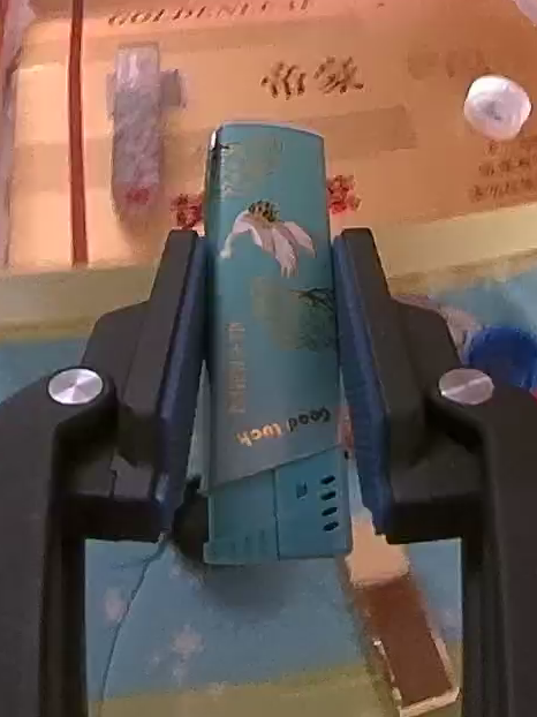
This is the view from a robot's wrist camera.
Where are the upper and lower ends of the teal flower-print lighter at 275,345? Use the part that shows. 269,122 and 281,566
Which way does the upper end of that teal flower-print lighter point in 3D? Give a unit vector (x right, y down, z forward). (-0.02, -0.98, 0.17)
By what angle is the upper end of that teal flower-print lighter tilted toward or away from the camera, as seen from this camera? 12° away
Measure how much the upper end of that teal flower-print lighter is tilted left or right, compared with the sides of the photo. 1° left
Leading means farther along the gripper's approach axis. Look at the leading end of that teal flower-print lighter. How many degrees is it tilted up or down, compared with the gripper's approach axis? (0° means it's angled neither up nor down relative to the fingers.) 41° up
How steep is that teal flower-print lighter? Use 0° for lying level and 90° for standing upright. 18°
